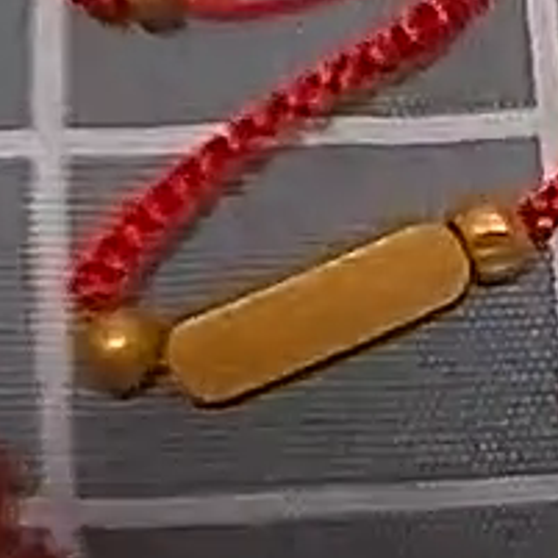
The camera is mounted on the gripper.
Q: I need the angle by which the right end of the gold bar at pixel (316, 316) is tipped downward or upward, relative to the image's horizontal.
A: 24° up
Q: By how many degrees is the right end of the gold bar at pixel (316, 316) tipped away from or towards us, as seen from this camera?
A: 3° away
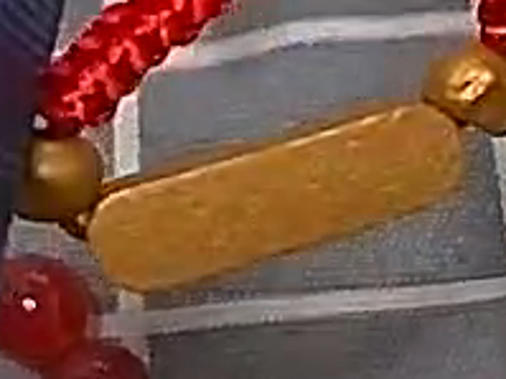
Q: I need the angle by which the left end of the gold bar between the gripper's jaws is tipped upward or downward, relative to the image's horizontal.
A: 18° down
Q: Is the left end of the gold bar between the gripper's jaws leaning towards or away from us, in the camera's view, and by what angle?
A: 4° towards
